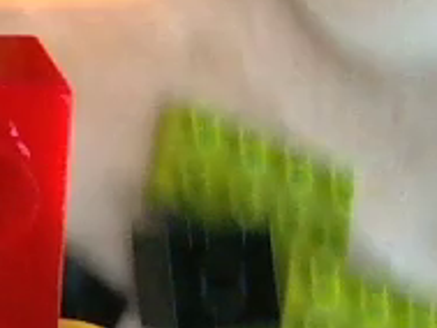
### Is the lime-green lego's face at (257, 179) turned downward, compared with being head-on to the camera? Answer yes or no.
No.

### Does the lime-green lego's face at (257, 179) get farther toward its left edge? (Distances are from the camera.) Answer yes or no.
No.

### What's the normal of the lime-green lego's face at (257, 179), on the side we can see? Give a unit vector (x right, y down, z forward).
(0.55, -0.18, -0.82)

